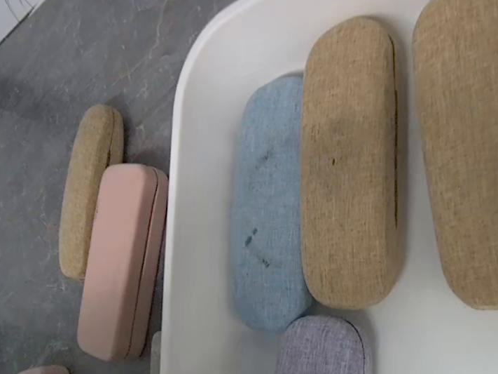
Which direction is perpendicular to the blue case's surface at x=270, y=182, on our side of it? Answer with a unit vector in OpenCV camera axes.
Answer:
x=-0.56, y=-0.31, z=-0.77
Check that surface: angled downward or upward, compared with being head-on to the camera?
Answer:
Up.
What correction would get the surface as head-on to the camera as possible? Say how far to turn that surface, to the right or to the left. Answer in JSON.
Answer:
{"turn": "right", "degrees": 33}
